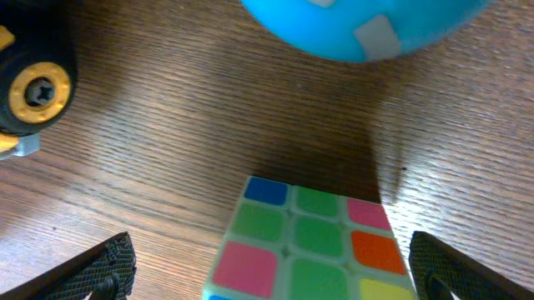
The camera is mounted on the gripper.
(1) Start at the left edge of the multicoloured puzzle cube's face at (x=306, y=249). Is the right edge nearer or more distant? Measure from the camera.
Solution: more distant
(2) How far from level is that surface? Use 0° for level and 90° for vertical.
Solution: 89°
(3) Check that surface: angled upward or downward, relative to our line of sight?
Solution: up
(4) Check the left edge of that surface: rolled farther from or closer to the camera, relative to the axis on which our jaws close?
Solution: closer
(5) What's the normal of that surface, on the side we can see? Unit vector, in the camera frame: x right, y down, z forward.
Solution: x=0.17, y=-0.90, z=-0.41
